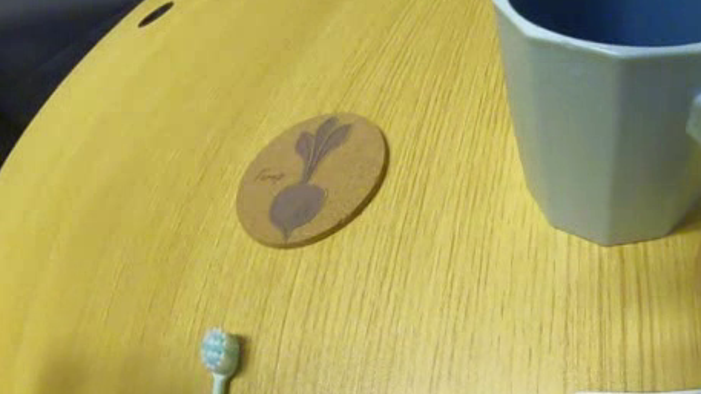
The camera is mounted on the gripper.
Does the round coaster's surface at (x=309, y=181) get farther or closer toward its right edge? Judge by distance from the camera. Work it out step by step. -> Normal (right, down, forward): (-0.39, -0.56, -0.73)
Result: closer
